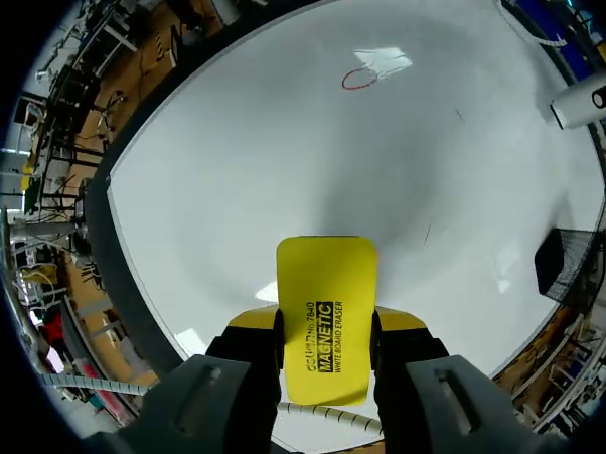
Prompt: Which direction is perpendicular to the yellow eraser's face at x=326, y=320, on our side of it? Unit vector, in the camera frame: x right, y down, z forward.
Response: x=-0.13, y=-0.10, z=-0.99

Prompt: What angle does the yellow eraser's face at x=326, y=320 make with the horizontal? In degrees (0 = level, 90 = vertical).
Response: 9 degrees

